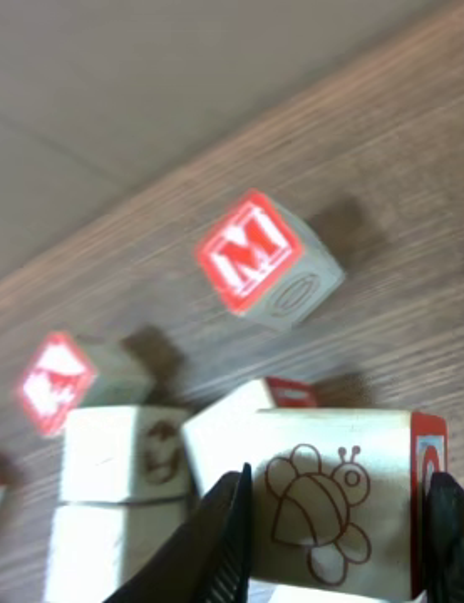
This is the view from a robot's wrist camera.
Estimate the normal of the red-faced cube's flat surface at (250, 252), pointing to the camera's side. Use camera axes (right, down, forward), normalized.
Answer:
x=-0.58, y=-0.19, z=-0.79
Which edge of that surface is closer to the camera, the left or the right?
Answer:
right
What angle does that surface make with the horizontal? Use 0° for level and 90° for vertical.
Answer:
3°
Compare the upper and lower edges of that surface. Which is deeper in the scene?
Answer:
upper
